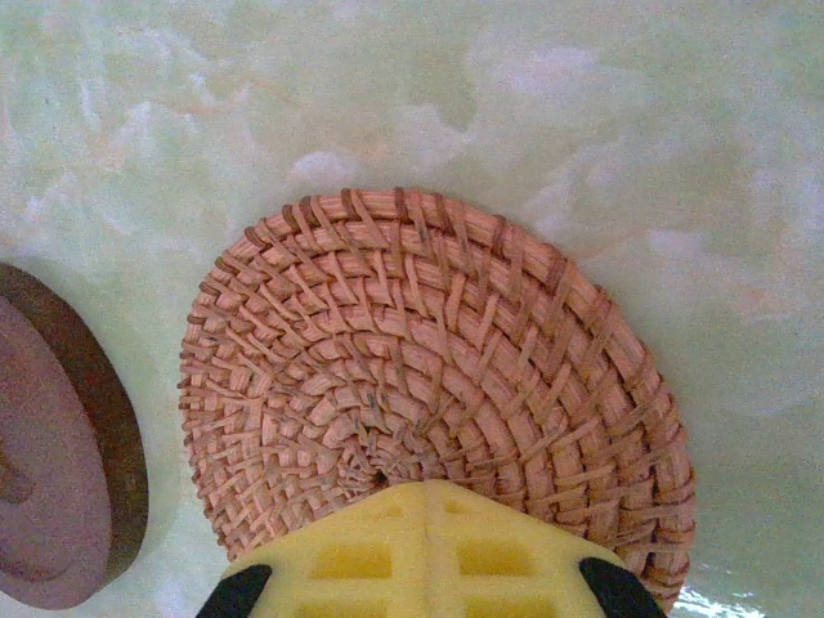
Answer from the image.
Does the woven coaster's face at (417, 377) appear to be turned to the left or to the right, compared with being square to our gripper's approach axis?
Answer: To the left.
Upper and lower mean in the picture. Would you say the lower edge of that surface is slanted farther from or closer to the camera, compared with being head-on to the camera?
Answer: Farther from the camera.
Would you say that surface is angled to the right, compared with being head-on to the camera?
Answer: No.
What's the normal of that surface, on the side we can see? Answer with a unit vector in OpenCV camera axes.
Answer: (-0.40, 0.19, -0.90)
